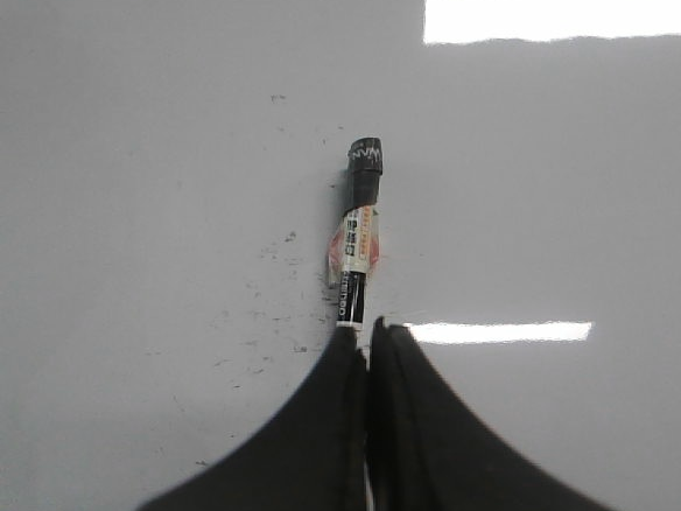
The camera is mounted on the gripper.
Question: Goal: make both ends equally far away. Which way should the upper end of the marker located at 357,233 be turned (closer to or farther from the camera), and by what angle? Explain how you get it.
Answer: Ends: upper 367,137; lower 348,329
Axis, lower to upper (right, down, forward): [0.10, -0.98, 0.17]
Result: turn it closer to the camera by 12 deg

